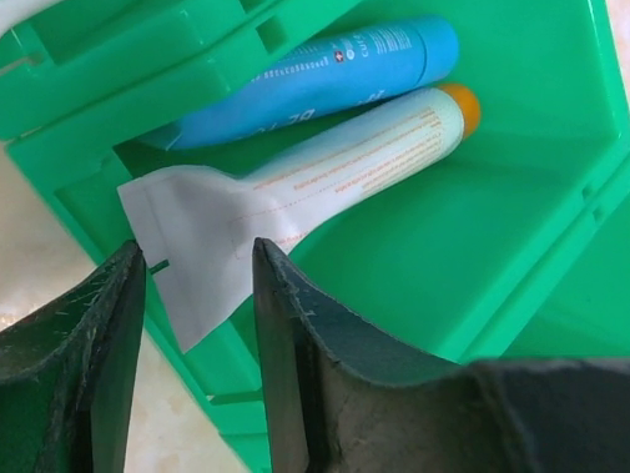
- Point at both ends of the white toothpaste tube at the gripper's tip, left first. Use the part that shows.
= (141, 272) and (473, 94)
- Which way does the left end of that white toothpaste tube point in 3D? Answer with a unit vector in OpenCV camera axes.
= x=-0.64, y=0.41, z=-0.65
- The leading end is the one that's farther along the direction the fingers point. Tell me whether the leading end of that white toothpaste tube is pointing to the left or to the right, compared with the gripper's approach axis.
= right
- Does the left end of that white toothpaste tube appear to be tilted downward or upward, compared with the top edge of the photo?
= down
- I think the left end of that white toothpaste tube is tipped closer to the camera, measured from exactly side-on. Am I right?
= yes
